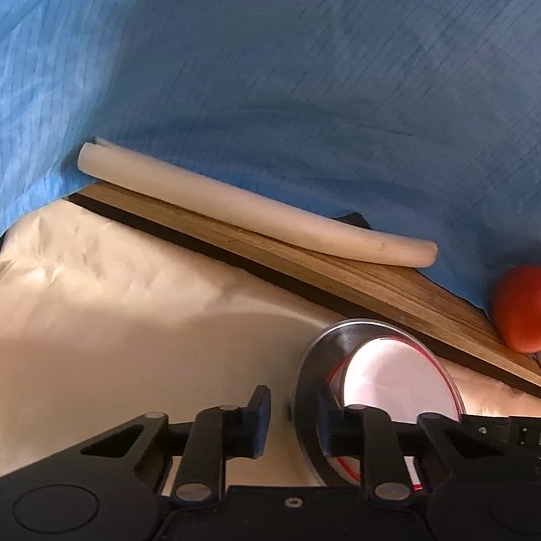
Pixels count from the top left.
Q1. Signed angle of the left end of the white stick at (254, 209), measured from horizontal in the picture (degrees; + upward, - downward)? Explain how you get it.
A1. Ends: left (76, 162); right (428, 275)
Result: 18

